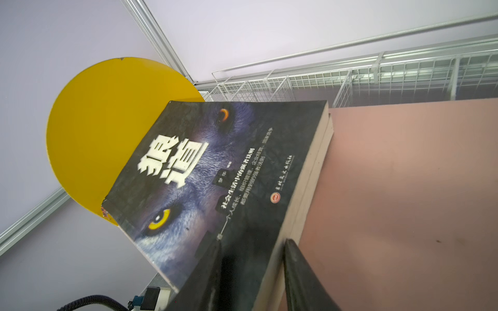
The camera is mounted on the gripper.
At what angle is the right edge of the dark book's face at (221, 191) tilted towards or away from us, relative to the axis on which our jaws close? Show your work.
Normal (right, down, forward): x=-0.44, y=-0.54, z=-0.72
Line between the fingertips: x=1.00, y=0.00, z=0.00
Result: Towards us by 26°.
